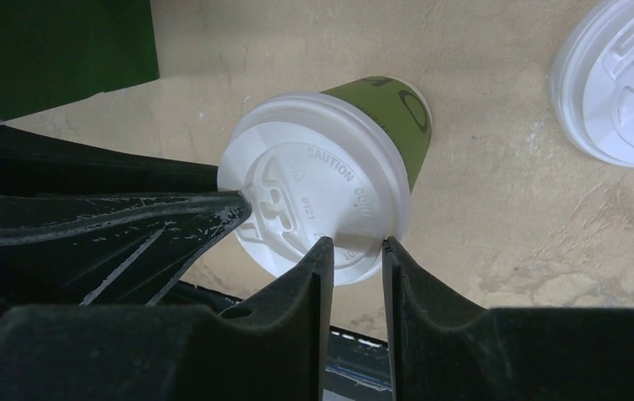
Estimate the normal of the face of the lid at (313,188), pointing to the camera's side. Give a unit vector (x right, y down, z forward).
(-0.41, 0.48, -0.77)
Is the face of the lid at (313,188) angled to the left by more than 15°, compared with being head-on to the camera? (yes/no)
Yes
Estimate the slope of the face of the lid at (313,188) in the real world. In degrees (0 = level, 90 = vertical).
4°
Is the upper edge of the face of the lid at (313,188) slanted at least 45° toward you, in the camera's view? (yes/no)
No
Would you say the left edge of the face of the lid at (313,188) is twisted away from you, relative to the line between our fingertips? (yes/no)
Yes
